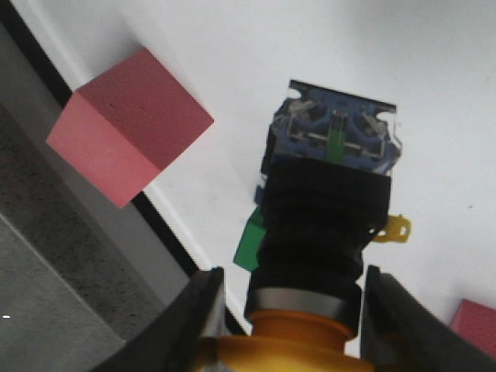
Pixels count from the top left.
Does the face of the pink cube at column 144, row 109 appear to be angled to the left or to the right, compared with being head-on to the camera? To the right.
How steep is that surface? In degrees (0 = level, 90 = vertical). 89 deg.
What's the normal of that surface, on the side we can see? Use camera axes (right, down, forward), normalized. x=0.60, y=-0.35, z=-0.72
